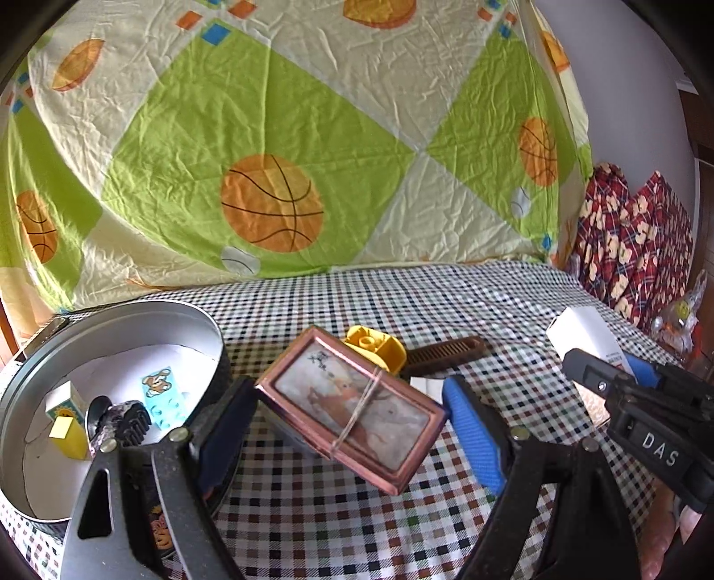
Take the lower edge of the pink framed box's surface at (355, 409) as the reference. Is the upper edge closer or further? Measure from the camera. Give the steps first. Normal (right, down, forward): (0.09, -0.63, -0.77)
Result: Further
